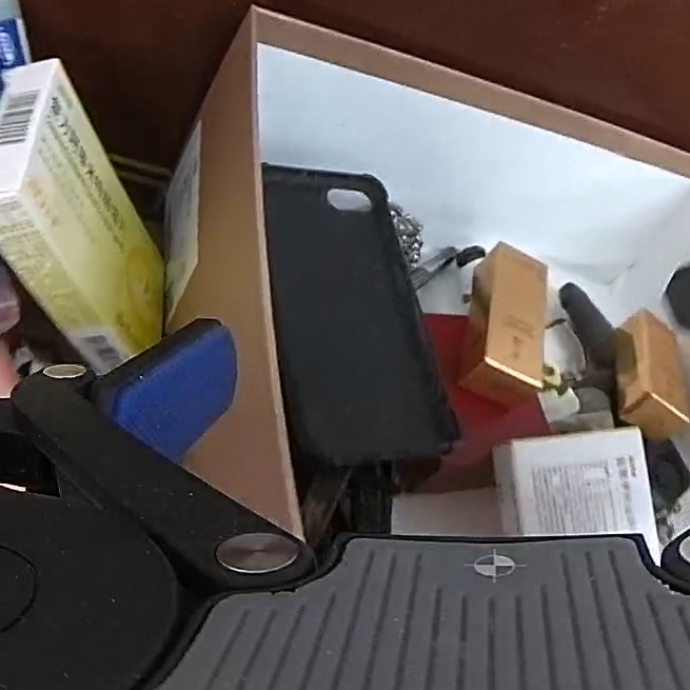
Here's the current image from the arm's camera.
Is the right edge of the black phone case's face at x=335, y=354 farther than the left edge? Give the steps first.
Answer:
Normal (right, down, forward): x=0.41, y=-0.50, z=-0.76
Result: Yep.
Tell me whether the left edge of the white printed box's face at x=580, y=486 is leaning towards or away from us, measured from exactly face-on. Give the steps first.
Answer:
Normal (right, down, forward): x=0.26, y=-0.25, z=-0.93
Result: Towards us.
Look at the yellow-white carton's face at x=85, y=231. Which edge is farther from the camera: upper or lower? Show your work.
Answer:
Normal (right, down, forward): x=0.98, y=-0.17, z=-0.13
Result: The upper edge.
